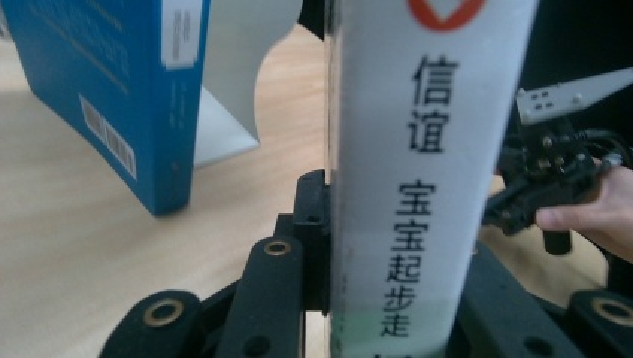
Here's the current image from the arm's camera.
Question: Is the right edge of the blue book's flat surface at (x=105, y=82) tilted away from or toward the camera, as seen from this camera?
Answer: Toward the camera

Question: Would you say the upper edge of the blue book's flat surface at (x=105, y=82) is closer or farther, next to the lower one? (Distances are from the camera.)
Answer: Closer

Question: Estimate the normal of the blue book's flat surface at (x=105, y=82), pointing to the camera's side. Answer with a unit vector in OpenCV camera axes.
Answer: [-0.57, 0.42, -0.70]

